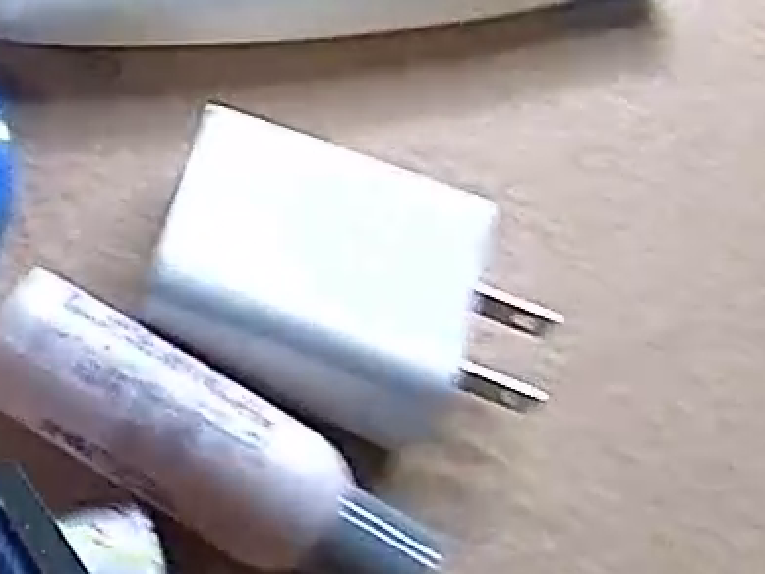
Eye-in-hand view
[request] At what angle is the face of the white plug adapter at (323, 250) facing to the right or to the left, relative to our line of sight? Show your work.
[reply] Normal (right, down, forward): (0.26, -0.42, -0.87)
Result: to the right by 14 degrees
